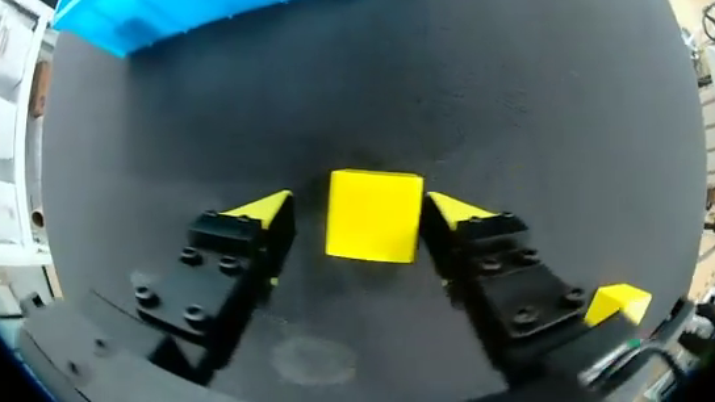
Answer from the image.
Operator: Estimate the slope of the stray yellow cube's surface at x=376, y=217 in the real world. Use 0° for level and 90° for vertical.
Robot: 1 degree.
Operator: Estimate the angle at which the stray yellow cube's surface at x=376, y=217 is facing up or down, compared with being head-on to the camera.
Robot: 10 degrees down.
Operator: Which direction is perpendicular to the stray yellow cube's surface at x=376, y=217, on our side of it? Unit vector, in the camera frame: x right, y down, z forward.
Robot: (-0.14, 0.11, -0.98)
